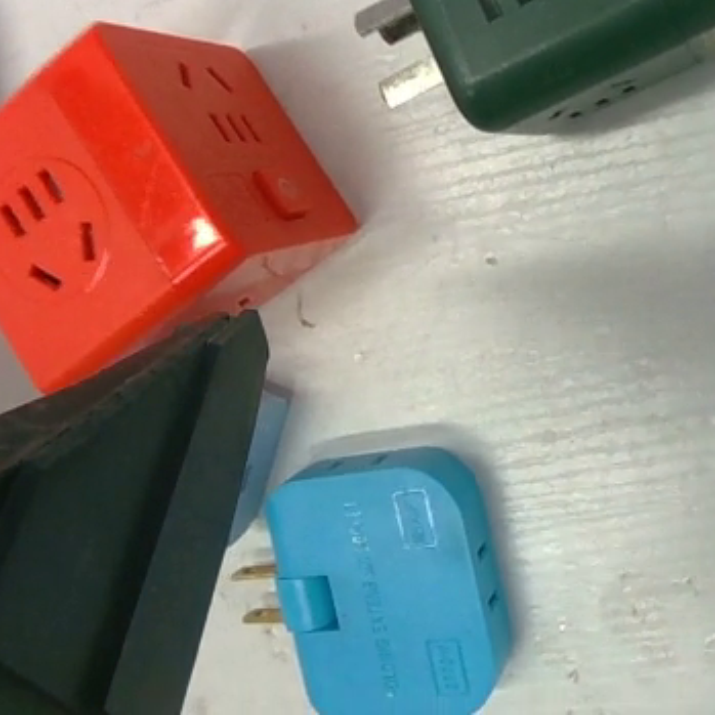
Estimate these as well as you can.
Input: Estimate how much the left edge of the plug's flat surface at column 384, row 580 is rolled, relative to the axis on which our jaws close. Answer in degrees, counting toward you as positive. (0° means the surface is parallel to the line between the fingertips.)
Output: -15
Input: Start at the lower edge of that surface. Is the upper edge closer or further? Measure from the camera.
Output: Closer
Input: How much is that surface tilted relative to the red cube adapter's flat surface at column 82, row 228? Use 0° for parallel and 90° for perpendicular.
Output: 1°
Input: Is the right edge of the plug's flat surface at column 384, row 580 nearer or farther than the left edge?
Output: Nearer
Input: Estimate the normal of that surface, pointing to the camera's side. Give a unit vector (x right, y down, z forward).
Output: (-0.42, 0.21, -0.88)
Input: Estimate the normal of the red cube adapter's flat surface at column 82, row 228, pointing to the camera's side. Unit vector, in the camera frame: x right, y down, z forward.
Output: (-0.41, 0.20, -0.89)
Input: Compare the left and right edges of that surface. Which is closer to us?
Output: The right edge
